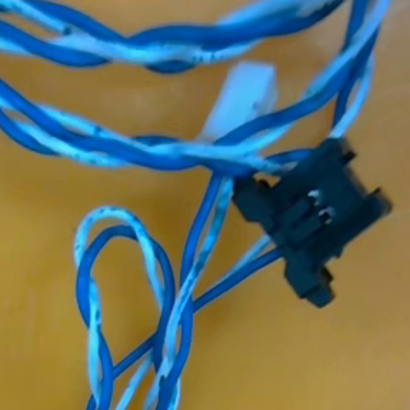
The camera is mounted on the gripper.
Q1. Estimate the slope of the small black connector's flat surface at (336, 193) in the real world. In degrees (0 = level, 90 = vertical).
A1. 28°.

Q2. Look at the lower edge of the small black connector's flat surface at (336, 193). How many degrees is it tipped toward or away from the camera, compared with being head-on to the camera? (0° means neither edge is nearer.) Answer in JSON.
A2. {"direction": "toward", "degrees": 3}

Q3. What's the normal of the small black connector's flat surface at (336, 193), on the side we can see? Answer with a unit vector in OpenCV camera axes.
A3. x=-0.25, y=-0.03, z=-0.97

